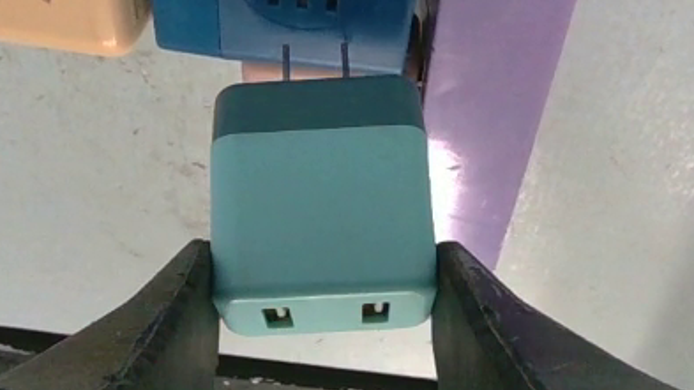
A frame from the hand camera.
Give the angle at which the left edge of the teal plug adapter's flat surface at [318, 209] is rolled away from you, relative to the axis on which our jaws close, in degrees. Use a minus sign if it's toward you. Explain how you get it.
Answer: Normal (right, down, forward): x=0.01, y=-0.24, z=-0.97
Line between the fingertips: x=1.00, y=-0.01, z=0.01
Result: 0
